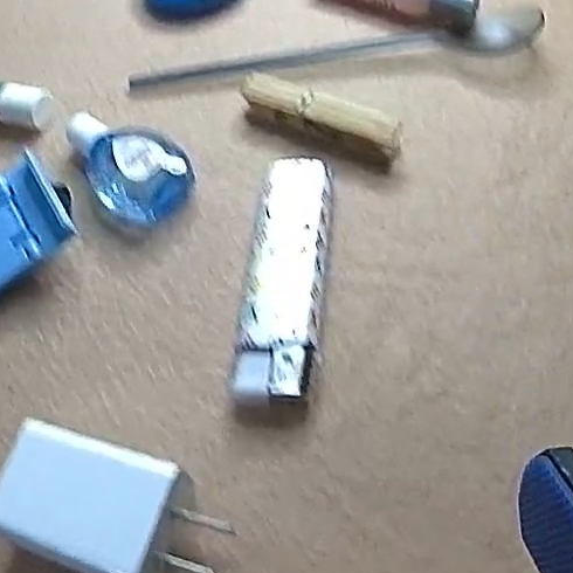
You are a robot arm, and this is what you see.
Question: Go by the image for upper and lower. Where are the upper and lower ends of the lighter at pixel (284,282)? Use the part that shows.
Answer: (300,157) and (268,408)

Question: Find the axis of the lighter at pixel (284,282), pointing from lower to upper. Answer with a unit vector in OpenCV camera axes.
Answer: (0.11, -0.86, 0.49)

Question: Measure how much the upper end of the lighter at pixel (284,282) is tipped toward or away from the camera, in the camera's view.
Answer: Away by 31 degrees

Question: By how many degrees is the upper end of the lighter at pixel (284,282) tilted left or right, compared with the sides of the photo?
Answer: Right by 7 degrees

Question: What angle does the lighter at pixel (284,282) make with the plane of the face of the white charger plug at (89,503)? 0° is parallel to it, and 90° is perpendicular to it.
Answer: 1 degree

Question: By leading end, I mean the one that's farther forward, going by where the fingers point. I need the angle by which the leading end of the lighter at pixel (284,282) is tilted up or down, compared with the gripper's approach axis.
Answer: Up by 43 degrees

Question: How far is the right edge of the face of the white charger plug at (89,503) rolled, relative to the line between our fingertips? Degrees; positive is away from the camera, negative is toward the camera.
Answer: -9

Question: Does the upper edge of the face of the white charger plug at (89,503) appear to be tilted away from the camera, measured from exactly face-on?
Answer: Yes

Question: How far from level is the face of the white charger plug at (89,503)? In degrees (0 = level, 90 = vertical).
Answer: 0 degrees

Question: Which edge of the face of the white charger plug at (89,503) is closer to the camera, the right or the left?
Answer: Right

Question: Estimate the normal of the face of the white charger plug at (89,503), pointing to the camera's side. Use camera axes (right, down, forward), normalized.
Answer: (-0.10, -0.49, -0.87)

